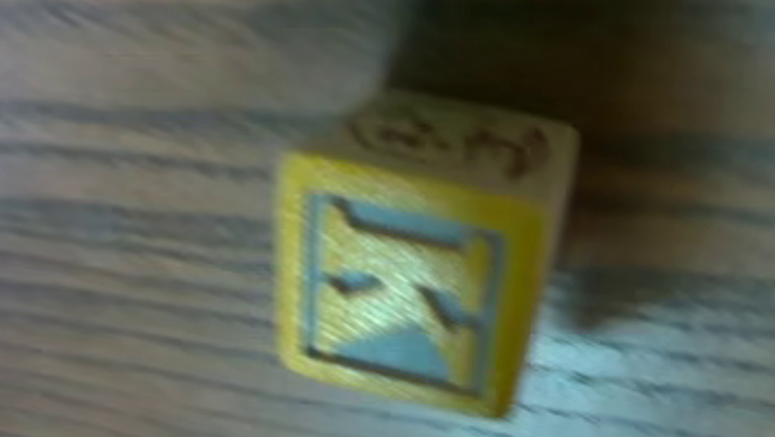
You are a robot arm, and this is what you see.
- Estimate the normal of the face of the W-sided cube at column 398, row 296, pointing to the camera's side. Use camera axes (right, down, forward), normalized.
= [-0.33, 0.37, -0.87]
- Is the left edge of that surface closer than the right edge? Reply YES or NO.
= NO
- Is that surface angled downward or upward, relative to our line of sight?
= down
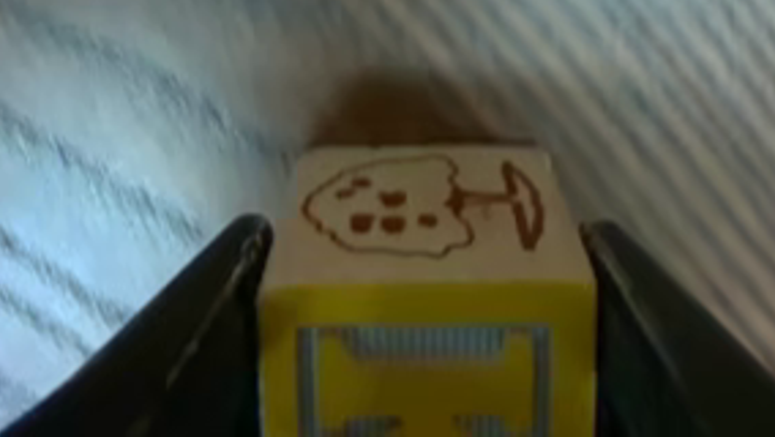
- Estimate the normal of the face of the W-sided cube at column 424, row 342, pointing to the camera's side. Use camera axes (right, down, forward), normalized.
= [-0.04, 0.40, -0.91]
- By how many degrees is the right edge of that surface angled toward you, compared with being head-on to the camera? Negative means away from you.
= 0
